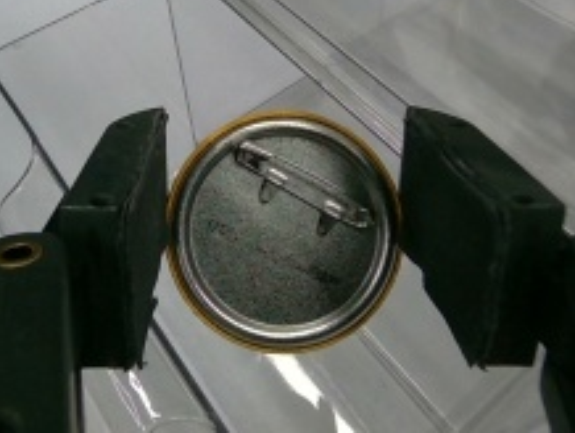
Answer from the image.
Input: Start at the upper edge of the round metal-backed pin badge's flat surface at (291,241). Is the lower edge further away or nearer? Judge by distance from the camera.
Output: nearer
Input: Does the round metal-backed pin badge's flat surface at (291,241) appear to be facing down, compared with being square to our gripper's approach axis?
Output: nope
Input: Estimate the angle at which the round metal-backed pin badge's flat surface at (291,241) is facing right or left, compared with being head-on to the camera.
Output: 3° right
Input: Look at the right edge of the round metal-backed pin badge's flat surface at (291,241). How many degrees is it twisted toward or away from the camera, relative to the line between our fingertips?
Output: 3° toward the camera
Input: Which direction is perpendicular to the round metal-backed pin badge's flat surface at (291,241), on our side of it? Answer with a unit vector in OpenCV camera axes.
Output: (0.04, -0.21, -0.98)
